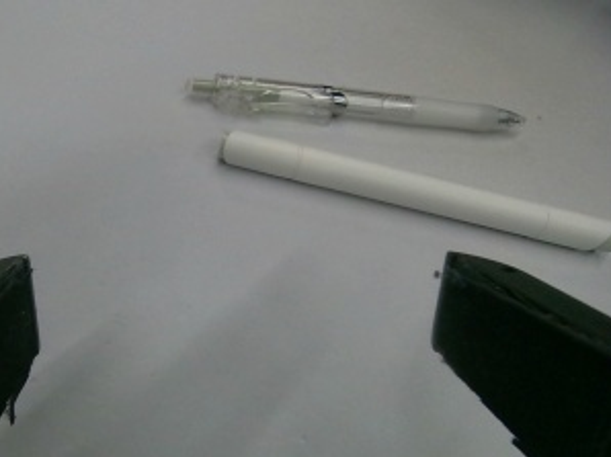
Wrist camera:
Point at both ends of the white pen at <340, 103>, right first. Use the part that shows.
<524, 121> and <187, 89>
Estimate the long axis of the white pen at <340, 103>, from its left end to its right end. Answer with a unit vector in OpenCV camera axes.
[0.95, 0.08, 0.31]
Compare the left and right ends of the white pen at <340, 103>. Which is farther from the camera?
Right.
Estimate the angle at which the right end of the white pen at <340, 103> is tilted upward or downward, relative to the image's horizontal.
5 deg down.
